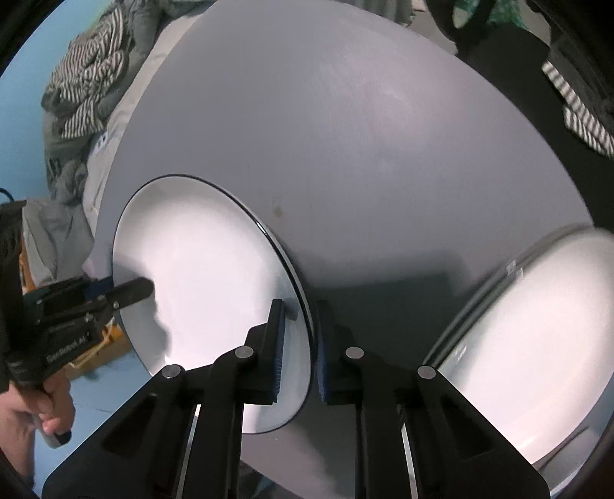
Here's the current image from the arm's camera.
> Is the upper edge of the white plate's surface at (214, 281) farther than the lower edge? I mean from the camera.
No.
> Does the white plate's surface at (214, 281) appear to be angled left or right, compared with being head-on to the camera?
Left.
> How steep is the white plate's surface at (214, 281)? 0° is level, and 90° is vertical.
3°.
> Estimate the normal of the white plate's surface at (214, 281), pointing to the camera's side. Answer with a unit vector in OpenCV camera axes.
[-0.26, 0.18, -0.95]
